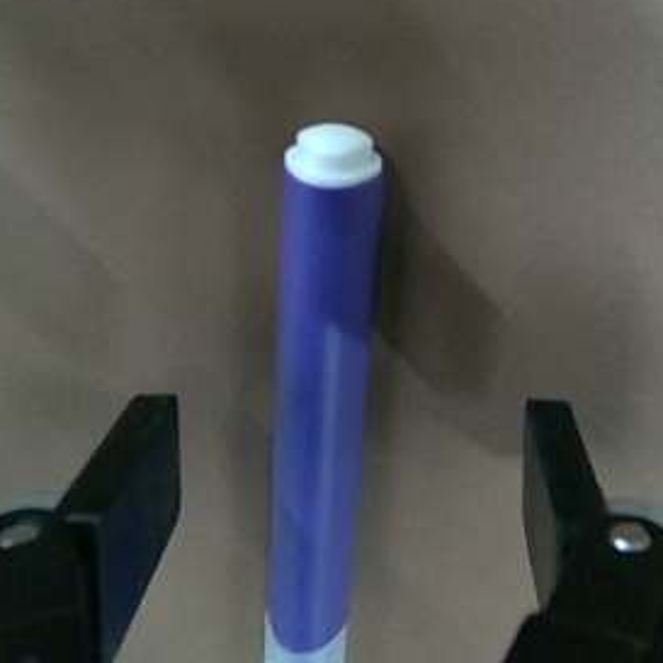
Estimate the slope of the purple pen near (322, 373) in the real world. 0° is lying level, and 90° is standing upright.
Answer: 1 deg
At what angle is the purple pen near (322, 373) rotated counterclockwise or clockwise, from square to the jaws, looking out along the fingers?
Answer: 6 deg clockwise
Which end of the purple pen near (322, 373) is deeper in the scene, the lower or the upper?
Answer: lower
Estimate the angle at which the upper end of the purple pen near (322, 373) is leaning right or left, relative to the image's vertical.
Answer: 3 deg right
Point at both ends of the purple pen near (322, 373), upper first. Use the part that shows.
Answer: (336, 124) and (305, 662)
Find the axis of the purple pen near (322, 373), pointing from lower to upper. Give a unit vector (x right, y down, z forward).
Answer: x=0.04, y=-0.83, z=-0.56
